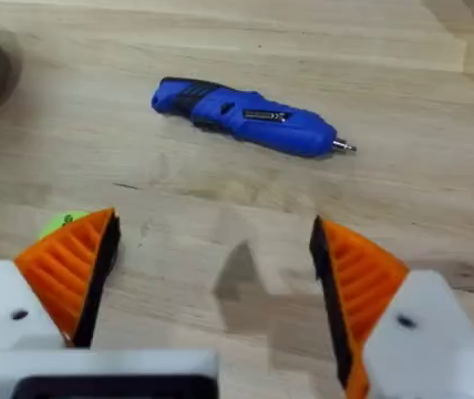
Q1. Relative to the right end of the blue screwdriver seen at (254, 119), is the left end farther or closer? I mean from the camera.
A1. Farther.

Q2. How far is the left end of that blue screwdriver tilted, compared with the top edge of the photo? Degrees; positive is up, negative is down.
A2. 17

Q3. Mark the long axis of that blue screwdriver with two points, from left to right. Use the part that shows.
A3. (154, 89) and (355, 151)

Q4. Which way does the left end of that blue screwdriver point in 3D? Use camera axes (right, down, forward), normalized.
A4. [-0.91, -0.34, 0.23]

